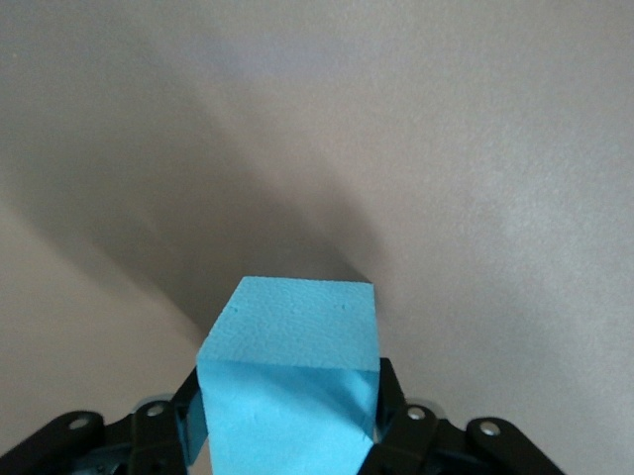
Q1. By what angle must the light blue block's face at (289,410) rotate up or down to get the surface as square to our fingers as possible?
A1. Turn it up by 16 degrees.

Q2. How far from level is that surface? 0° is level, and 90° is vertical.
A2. 2 degrees.

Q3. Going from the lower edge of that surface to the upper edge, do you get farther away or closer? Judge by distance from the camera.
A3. Closer.

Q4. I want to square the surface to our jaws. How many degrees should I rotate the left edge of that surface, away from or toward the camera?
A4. Turn it toward the camera by 3 degrees.

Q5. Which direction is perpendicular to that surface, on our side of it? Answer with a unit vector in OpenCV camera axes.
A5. x=-0.06, y=0.36, z=-0.93

